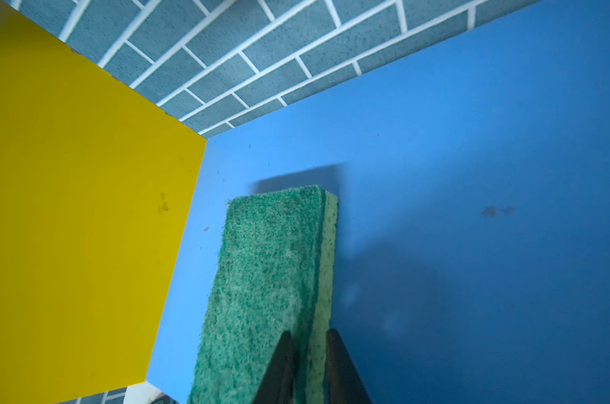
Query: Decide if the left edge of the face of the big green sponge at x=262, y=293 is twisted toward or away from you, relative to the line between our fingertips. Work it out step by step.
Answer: Normal (right, down, forward): [-0.52, -0.35, -0.78]
Line between the fingertips: [1.00, 0.00, 0.01]
Result: Away
